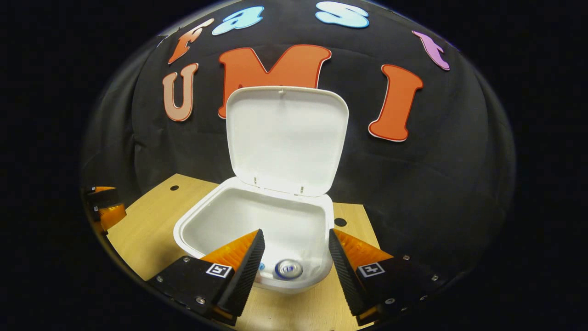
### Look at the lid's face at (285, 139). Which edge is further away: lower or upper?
the lower edge

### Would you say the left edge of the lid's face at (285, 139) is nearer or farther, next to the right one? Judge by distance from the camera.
farther

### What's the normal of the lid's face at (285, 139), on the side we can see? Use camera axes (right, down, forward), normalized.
(-0.22, 0.43, -0.87)

